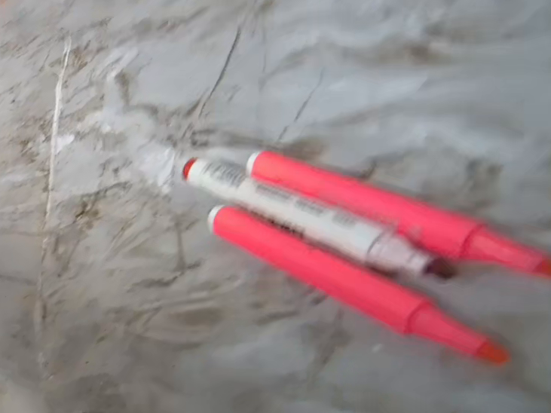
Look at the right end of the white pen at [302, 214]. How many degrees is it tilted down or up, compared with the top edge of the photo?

Down by 23°

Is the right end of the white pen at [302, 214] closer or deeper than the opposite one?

Closer

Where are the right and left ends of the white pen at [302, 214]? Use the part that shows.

[449, 277] and [185, 165]

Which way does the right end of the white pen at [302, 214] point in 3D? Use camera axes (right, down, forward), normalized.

x=0.76, y=0.38, z=-0.53

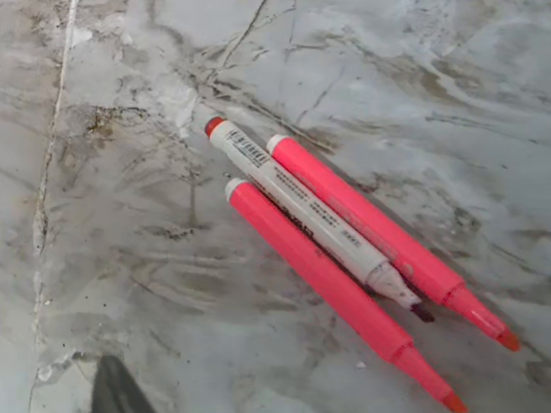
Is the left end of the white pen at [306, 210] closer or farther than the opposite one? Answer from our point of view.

Farther

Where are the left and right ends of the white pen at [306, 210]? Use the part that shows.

[208, 121] and [428, 321]

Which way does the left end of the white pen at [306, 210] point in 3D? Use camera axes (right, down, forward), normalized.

x=-0.68, y=-0.66, z=0.33

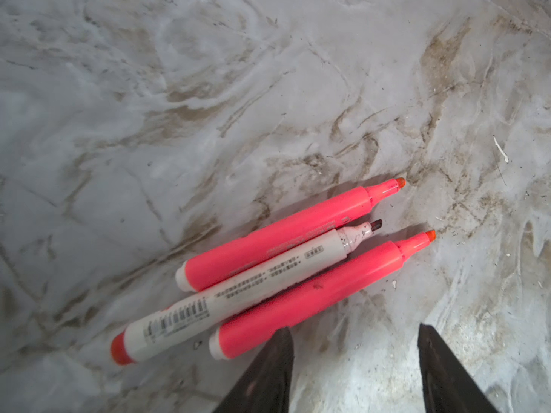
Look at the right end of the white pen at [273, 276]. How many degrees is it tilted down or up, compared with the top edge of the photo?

Up by 26°

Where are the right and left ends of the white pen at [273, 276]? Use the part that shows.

[381, 223] and [112, 356]

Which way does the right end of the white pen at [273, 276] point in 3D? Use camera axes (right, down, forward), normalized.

x=0.92, y=-0.38, z=-0.05

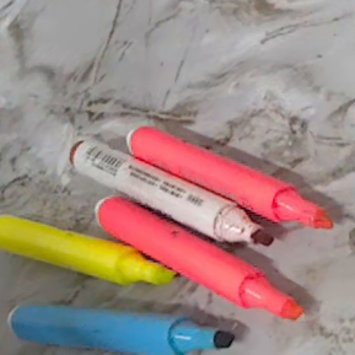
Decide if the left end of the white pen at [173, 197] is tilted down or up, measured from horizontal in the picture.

Up

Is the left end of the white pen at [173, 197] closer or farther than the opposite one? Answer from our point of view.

Farther

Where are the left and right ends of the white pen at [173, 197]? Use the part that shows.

[70, 150] and [271, 241]

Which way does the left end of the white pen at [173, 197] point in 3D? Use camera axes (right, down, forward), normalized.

x=-0.64, y=-0.27, z=0.72

